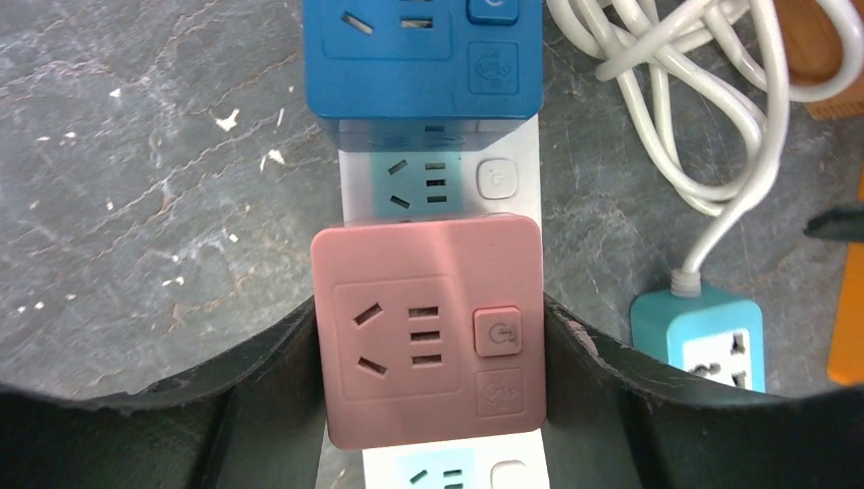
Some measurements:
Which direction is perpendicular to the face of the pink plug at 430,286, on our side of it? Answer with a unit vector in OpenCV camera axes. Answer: x=0.04, y=0.11, z=-0.99
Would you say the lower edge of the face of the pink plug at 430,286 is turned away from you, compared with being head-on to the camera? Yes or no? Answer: Yes
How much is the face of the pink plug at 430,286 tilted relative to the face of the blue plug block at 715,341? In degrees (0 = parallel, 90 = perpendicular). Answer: 4°
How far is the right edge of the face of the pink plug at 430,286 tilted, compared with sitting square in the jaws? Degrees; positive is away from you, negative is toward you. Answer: 3
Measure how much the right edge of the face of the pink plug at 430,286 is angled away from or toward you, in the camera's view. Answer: Away by 2°
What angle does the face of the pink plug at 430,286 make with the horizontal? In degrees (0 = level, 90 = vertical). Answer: 5°
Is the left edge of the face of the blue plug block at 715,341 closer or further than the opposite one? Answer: Closer
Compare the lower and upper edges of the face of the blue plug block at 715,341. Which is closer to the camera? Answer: Upper
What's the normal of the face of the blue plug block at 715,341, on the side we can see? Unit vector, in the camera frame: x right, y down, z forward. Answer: x=0.10, y=0.16, z=-0.98
